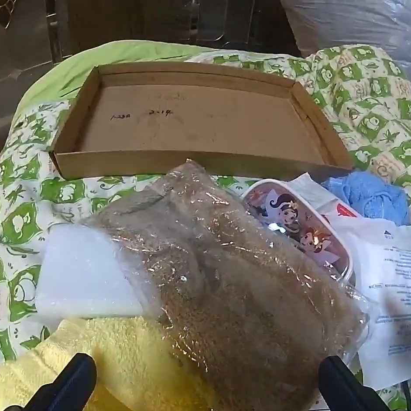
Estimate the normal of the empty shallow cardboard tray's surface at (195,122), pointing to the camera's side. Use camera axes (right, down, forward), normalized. [0.15, -0.61, -0.78]
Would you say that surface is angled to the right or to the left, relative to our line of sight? To the right.
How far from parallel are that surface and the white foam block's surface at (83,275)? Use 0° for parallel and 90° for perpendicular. 12°.
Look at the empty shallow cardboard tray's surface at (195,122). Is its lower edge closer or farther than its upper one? Closer.
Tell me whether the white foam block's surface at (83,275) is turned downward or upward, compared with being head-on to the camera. Upward.
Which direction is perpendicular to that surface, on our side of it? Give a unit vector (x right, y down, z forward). [0.03, -0.74, -0.68]
